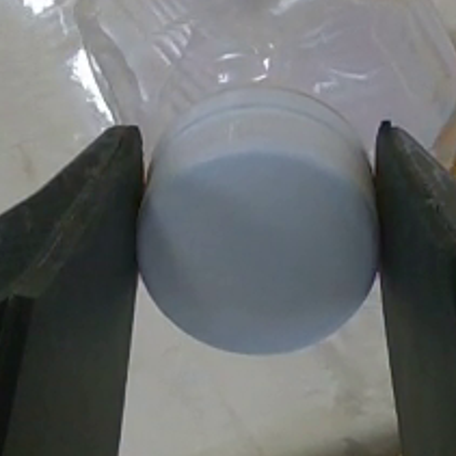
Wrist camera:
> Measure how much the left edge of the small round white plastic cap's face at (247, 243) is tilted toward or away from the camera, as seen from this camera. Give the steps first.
Normal (right, down, forward): [0.00, 0.45, -0.89]
Result: 1 deg toward
